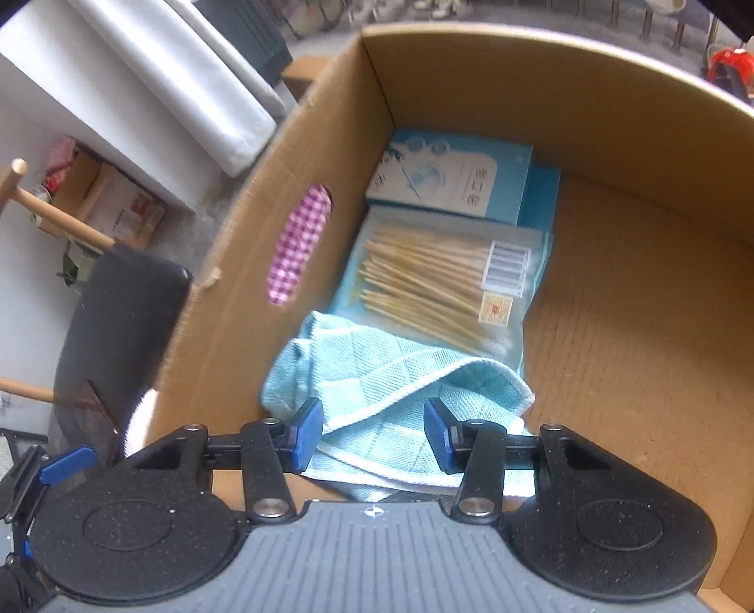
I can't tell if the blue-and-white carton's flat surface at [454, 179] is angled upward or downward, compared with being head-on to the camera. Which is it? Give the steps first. Normal (right, down, forward): (-0.33, -0.28, -0.90)
Result: Up.
